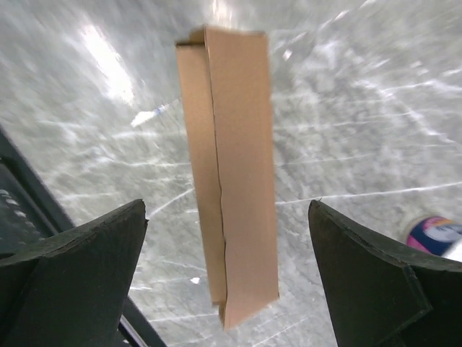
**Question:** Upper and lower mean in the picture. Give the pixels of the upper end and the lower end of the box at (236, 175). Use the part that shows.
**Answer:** (222, 25) and (249, 327)

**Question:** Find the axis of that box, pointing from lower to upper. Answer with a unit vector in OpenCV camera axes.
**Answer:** [-0.09, -0.95, -0.31]

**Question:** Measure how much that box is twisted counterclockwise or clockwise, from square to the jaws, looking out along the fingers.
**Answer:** 6° CCW

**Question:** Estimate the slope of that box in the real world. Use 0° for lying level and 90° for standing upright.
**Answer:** 1°

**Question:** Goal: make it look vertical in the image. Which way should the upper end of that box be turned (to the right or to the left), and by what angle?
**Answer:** turn it 5° right

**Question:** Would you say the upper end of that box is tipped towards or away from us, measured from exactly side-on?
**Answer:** towards

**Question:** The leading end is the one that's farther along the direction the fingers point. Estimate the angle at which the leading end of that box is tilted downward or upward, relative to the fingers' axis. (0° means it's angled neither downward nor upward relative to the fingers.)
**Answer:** 58° up

